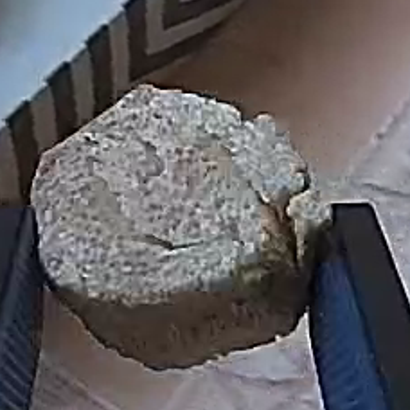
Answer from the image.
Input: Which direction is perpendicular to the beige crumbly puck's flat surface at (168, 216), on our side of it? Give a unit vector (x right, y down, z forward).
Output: (-0.13, -0.50, -0.85)
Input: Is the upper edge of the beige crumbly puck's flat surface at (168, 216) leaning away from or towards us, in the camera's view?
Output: Away.
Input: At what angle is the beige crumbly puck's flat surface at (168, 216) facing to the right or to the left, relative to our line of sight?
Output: Left by 10°.
